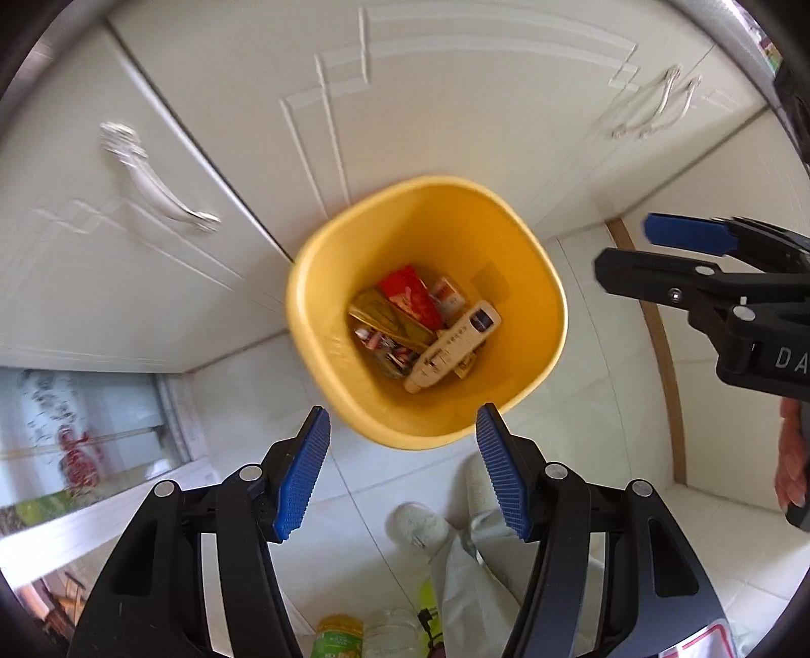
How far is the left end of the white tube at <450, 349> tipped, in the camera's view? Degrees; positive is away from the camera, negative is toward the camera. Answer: 18
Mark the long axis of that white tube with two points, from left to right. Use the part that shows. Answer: <407, 391> and <493, 306>
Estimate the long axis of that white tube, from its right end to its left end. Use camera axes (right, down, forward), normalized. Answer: (-0.64, 0.69, 0.35)
